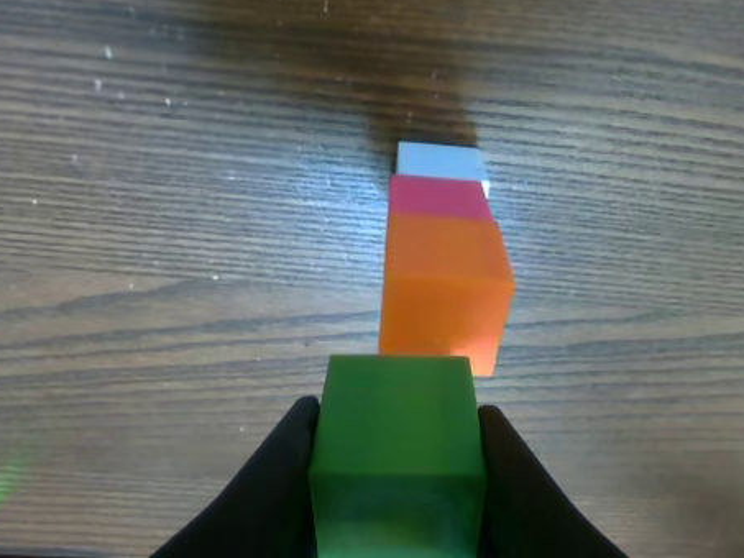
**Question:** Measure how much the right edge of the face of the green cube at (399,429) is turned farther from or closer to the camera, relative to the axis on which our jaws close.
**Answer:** closer to the camera by 1 degree

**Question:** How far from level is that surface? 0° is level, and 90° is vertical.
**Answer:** 85 degrees

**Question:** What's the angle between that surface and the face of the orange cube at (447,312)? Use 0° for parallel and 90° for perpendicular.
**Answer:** 82 degrees

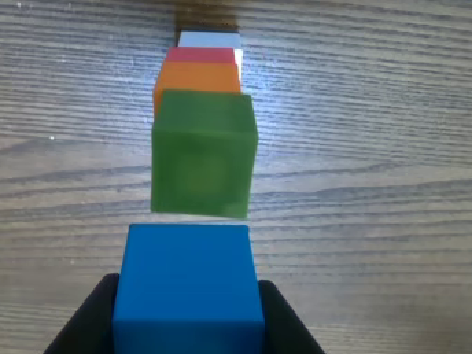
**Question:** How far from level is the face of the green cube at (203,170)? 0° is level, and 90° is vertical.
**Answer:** 4 degrees

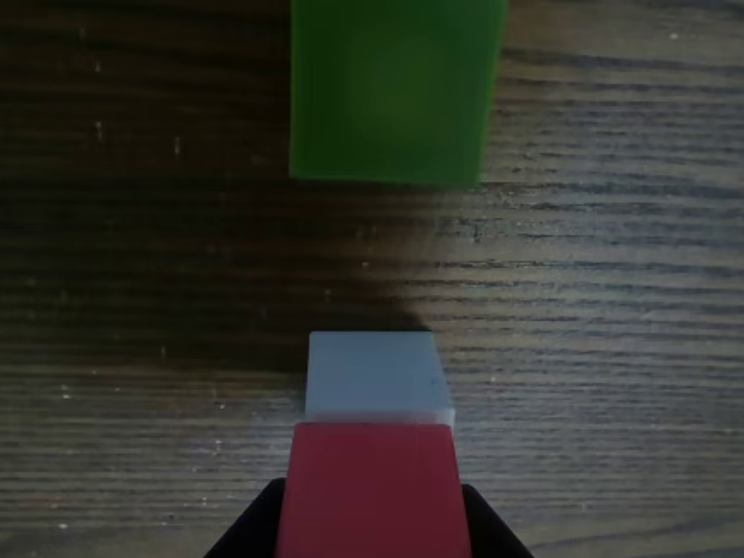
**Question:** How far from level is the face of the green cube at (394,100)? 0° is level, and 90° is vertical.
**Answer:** 9 degrees

